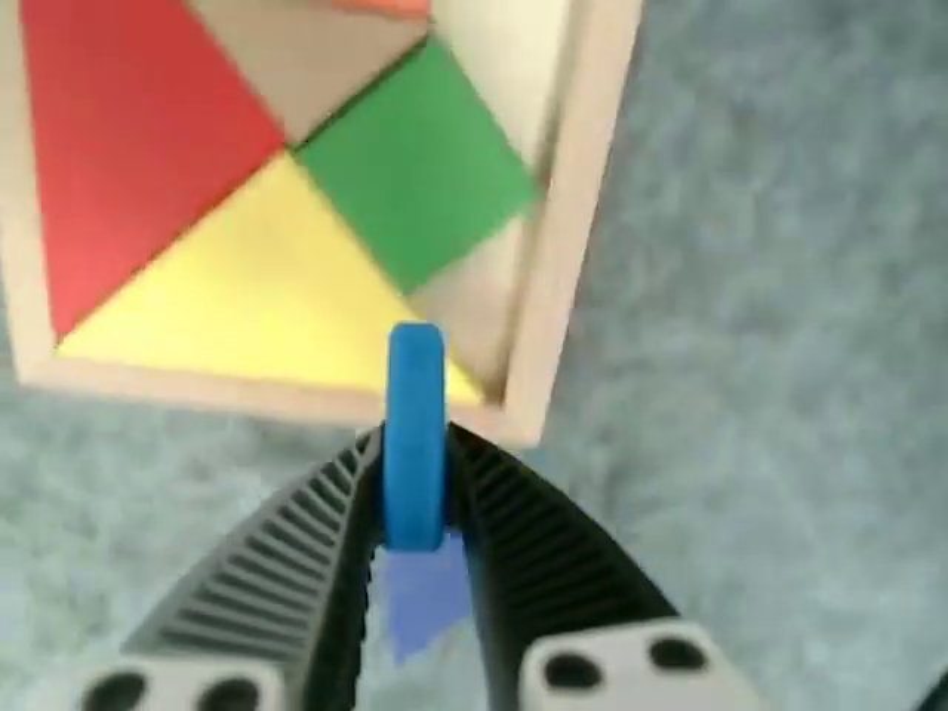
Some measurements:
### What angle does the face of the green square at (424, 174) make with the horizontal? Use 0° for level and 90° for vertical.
1 degree

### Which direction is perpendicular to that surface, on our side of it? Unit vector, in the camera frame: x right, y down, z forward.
[-0.02, 0.37, -0.93]

